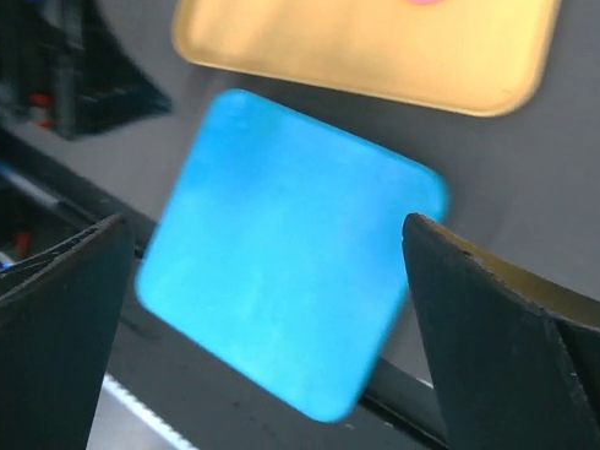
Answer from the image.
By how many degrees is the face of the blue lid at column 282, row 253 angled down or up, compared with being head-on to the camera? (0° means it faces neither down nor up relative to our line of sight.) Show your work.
Normal (right, down, forward): [-0.31, 0.02, -0.95]
Result: 5° down
